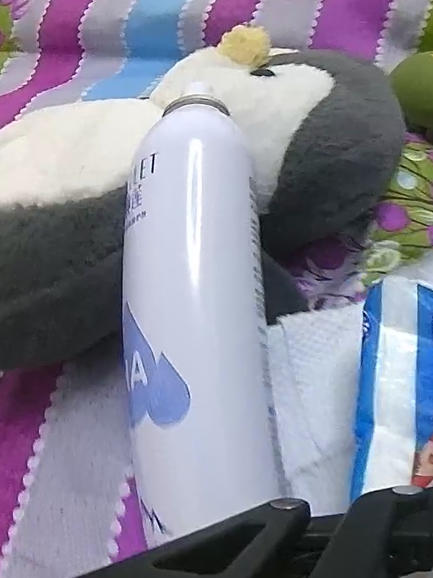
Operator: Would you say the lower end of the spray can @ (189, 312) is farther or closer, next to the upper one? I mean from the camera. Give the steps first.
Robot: Ends: lower (215, 540); upper (198, 83)
Axis, upper to lower (right, down, forward): x=0.05, y=0.94, z=-0.35
Result: Closer.
